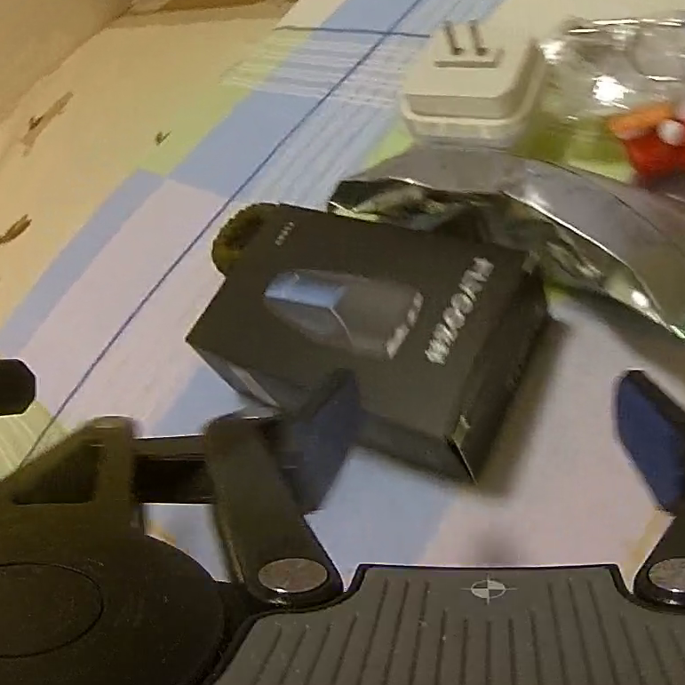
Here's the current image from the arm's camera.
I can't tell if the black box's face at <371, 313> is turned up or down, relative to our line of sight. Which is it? up
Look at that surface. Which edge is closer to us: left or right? the right edge
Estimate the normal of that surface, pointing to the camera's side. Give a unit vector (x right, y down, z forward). [-0.40, -0.50, -0.76]
